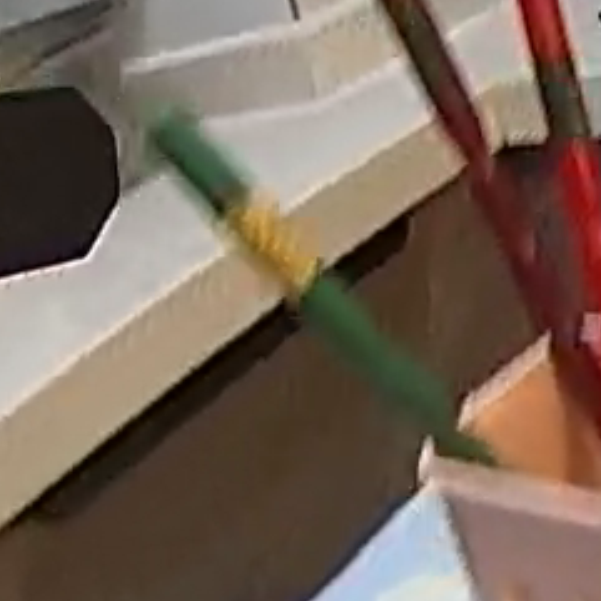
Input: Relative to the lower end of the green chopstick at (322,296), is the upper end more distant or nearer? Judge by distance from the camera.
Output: nearer
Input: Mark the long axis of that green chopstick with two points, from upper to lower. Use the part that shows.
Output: (159,120) and (489,472)
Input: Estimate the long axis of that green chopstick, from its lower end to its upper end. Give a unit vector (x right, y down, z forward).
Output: x=-0.68, y=-0.70, z=-0.21
